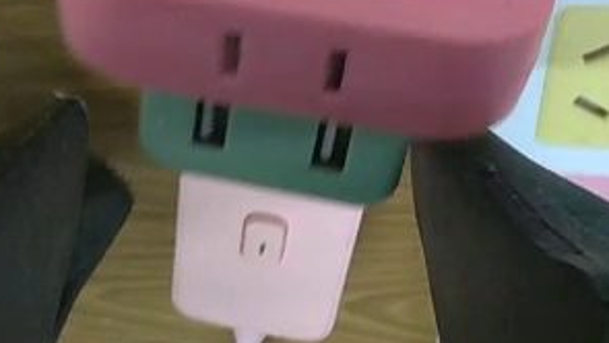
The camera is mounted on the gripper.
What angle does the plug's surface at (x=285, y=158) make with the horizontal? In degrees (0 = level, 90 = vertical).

3 deg

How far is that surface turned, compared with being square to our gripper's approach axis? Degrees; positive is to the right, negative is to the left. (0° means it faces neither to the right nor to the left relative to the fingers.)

-7

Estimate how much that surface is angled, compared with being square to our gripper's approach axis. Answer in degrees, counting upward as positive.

21

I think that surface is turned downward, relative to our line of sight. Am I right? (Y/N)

Y

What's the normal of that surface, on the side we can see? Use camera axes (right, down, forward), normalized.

x=-0.09, y=0.64, z=-0.76

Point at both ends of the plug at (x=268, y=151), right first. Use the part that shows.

(x=401, y=180) and (x=137, y=122)

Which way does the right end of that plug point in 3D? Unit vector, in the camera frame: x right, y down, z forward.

x=0.98, y=0.21, z=0.04

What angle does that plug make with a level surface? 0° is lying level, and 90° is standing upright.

1 deg

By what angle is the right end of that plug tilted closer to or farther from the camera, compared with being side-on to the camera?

0 deg

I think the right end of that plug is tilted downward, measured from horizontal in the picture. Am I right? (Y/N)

Y

